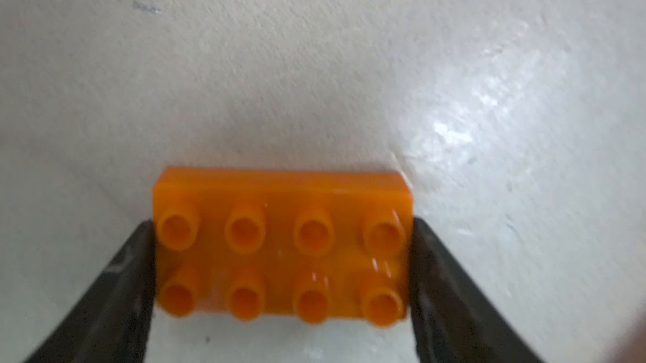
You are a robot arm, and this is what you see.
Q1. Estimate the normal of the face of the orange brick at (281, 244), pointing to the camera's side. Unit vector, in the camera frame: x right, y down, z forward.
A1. [0.09, 0.36, -0.93]

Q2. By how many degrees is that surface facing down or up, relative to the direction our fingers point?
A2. 27° up.

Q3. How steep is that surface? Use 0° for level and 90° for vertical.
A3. 7°.

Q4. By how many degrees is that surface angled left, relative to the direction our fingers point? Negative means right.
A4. 2

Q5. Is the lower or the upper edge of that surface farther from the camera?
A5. Lower.

